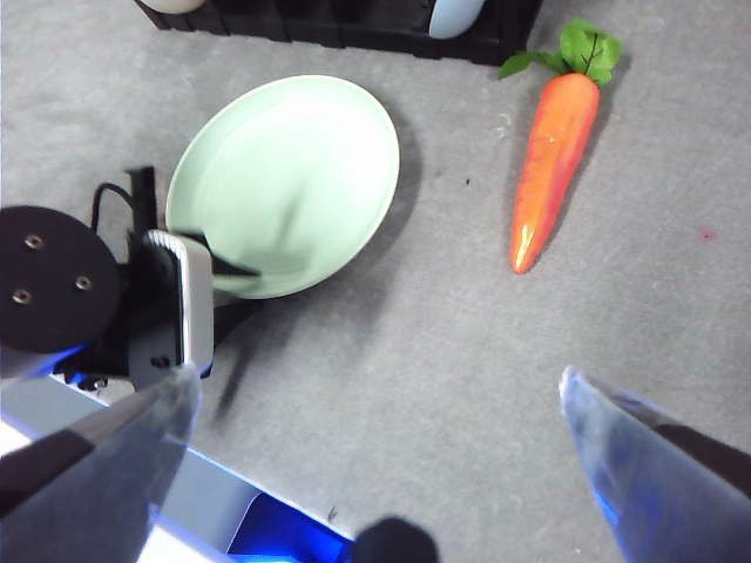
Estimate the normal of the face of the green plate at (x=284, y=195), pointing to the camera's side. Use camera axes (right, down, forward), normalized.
[-0.32, -0.34, -0.89]
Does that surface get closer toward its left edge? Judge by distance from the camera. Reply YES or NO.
NO
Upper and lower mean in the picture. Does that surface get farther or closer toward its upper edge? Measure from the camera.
farther
